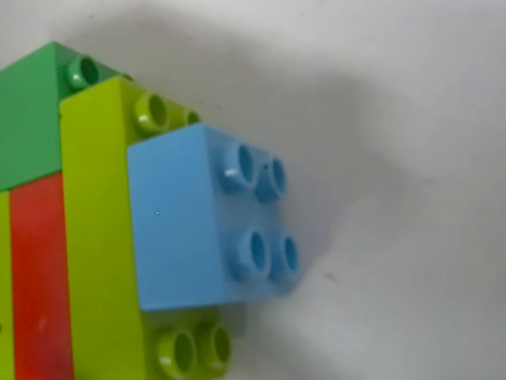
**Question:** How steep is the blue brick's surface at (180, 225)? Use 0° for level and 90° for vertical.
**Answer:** 2 degrees

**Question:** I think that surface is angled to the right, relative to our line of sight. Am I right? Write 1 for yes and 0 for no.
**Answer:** 0

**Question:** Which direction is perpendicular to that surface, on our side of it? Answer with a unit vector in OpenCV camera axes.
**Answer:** (-0.38, -0.11, -0.92)

